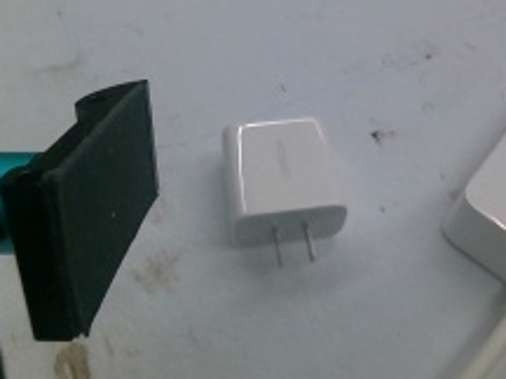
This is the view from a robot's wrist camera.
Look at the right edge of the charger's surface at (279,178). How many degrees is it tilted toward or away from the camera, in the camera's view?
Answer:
1° toward
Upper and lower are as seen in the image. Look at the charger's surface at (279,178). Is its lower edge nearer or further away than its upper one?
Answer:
nearer
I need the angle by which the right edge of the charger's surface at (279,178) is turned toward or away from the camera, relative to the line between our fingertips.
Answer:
1° away
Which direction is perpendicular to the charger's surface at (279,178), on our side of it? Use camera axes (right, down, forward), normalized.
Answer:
[-0.06, -0.55, -0.83]
